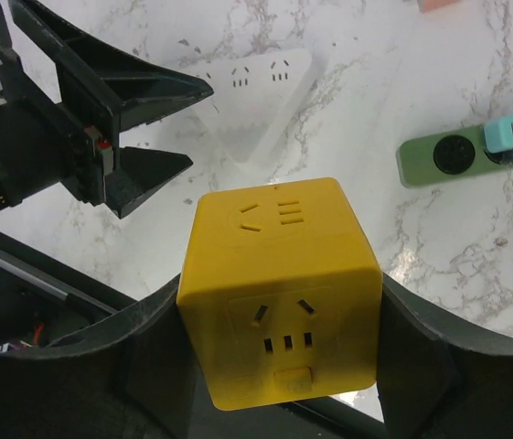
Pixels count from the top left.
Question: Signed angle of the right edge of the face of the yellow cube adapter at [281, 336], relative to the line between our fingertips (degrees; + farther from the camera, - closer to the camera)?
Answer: 6

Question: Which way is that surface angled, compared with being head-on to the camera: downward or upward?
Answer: Down

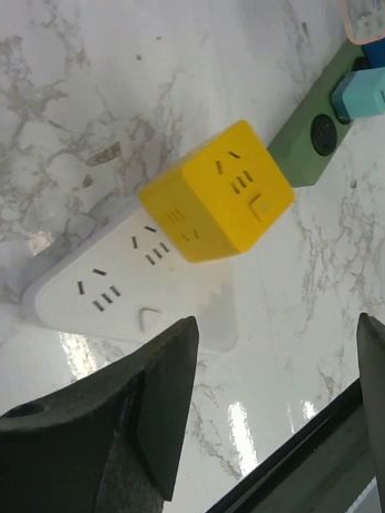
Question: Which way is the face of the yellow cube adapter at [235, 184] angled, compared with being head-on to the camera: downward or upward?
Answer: Up

